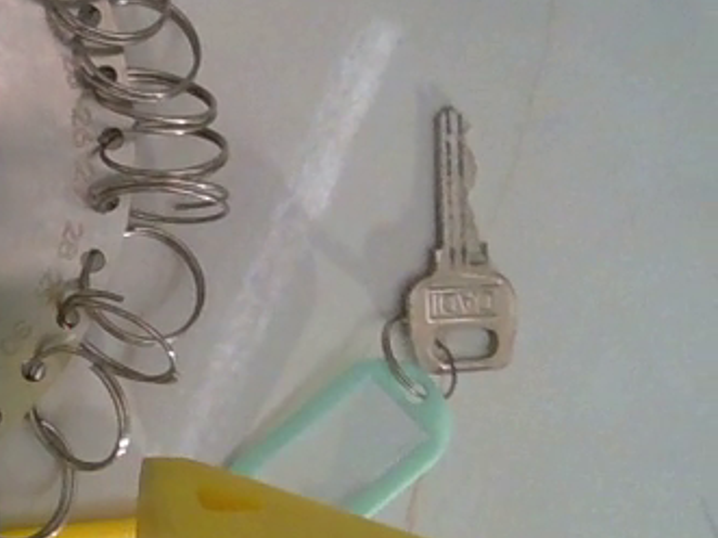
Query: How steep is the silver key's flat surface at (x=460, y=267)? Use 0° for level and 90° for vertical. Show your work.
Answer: Normal (right, down, forward): [0.54, 0.06, -0.84]
Up: [0.49, 0.10, -0.87]
Result: 4°.
